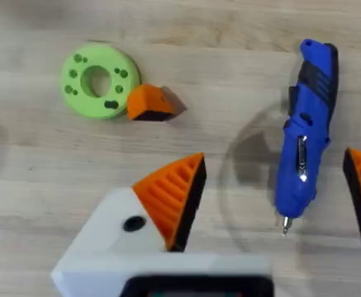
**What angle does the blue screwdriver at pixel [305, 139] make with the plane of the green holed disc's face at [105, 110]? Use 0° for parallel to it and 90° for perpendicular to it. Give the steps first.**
Ends: lower [286, 235]; upper [324, 41]
Axis, upper to lower (right, down, forward): (-0.17, 0.98, 0.09)
Other normal: (-0.27, 0.08, -0.96)
Result: 2 degrees

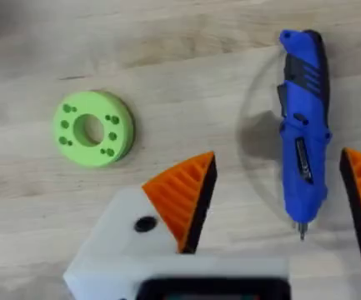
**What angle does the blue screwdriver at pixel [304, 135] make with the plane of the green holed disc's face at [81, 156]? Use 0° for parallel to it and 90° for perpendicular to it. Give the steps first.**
Ends: upper [306, 29]; lower [302, 239]
Axis, lower to upper (right, down, forward): (-0.03, -0.99, -0.12)
Other normal: (-0.32, 0.17, -0.93)
Result: 2 degrees

